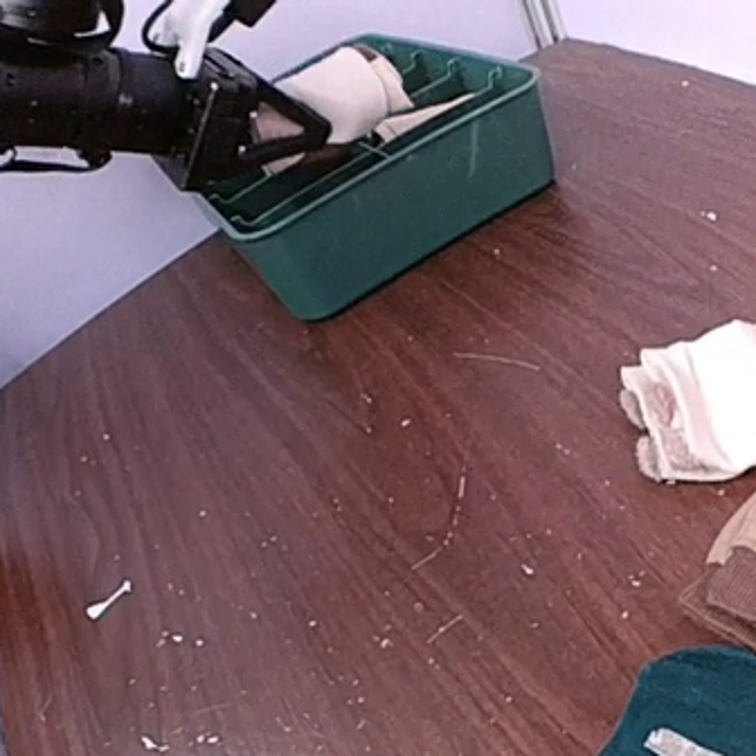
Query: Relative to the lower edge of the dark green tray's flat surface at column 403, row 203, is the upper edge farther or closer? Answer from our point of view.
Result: closer
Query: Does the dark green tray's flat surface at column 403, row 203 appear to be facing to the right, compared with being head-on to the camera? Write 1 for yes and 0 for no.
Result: 1
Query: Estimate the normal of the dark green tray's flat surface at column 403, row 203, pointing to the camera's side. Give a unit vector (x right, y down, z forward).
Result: [0.48, 0.54, -0.69]
